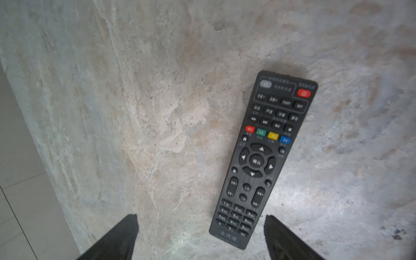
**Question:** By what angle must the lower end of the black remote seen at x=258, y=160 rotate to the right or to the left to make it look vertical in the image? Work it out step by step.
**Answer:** Ends: lower x=227, y=245; upper x=289, y=74
Result: Turn it 20° to the right

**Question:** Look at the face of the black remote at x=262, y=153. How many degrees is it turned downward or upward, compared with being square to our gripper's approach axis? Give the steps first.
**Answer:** Normal (right, down, forward): [-0.25, 0.22, -0.94]
Fingers: [-0.06, -0.40, 0.91]
Result: 10° upward

